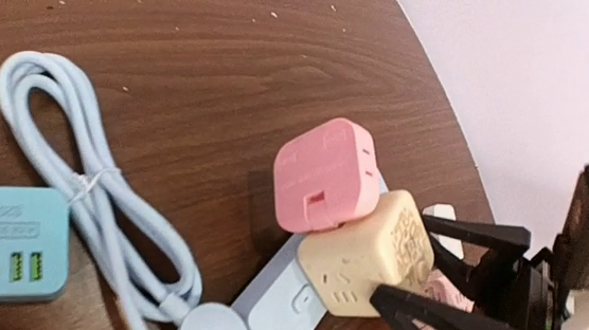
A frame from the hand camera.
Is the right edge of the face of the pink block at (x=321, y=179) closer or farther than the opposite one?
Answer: Closer
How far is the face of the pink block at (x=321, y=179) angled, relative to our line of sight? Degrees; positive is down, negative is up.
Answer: -16
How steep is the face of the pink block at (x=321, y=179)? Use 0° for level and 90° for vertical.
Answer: 80°
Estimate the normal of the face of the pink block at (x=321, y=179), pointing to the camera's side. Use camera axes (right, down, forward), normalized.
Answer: x=-0.68, y=-0.24, z=-0.69
